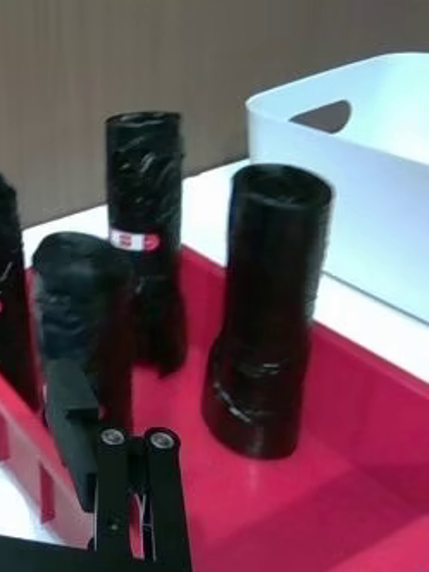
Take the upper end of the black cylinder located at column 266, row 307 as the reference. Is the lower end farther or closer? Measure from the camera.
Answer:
farther
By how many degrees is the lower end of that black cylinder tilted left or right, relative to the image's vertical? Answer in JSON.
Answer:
{"direction": "left", "degrees": 8}
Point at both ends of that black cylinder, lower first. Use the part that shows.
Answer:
column 245, row 454 and column 286, row 166
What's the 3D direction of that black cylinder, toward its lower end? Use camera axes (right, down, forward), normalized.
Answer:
x=-0.10, y=0.81, z=0.58
